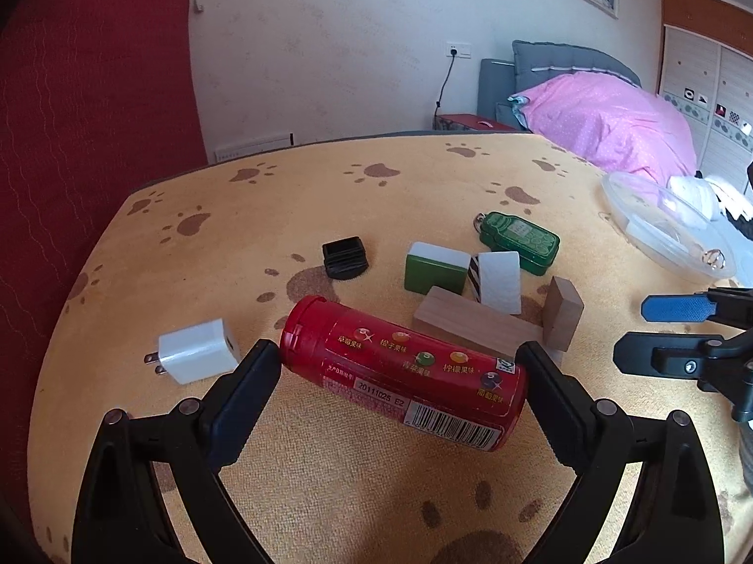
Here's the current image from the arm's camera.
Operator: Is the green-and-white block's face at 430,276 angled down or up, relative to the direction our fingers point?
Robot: Down.
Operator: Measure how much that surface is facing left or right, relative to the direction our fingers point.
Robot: Left by 20 deg.
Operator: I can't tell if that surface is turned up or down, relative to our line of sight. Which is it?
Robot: Down.
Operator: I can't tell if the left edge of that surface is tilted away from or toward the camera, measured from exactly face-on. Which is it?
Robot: Away.
